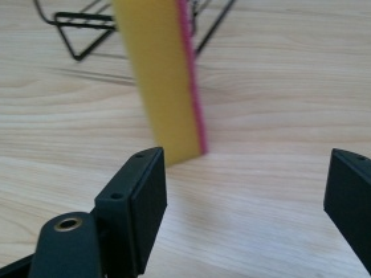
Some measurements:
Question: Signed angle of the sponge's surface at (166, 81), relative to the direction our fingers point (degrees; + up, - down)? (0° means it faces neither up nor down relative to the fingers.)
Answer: -31

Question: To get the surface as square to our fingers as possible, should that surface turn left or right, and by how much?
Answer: turn it 21° left

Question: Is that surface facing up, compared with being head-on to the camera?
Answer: no

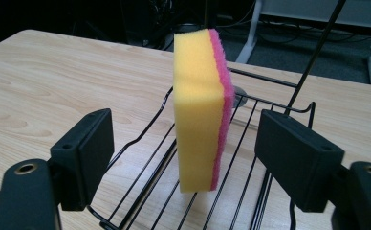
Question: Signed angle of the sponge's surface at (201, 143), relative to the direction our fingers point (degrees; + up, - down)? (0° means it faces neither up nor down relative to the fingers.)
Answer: -28

